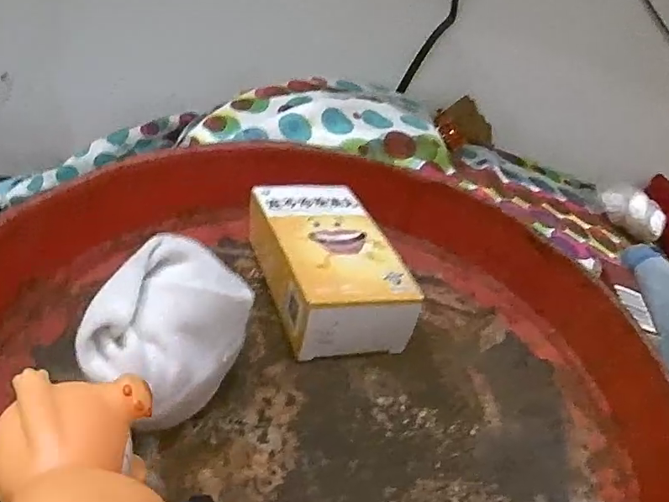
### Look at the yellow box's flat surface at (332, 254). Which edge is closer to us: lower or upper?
The lower edge

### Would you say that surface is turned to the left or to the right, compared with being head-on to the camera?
To the right

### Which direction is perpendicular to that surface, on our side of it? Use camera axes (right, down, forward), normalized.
[0.18, -0.81, -0.56]

